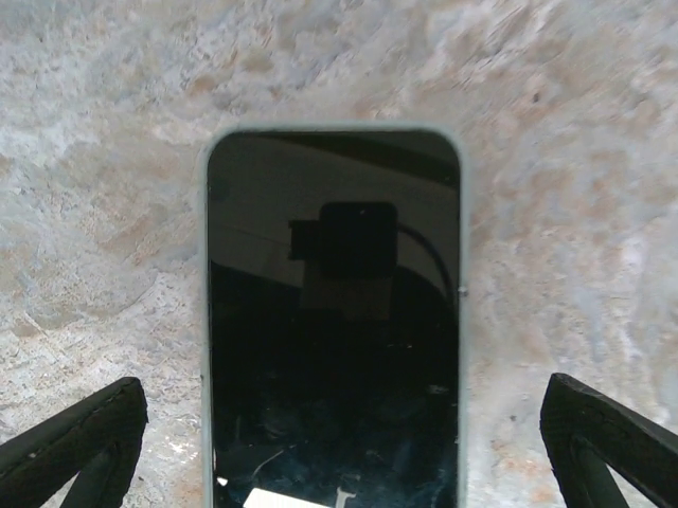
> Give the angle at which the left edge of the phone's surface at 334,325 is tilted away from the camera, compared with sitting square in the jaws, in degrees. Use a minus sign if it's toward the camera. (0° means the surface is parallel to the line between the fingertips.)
1
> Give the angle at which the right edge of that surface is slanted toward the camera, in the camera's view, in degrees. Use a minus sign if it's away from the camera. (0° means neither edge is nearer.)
2
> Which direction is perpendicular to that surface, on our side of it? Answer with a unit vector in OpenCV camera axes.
(-0.02, 0.05, -1.00)
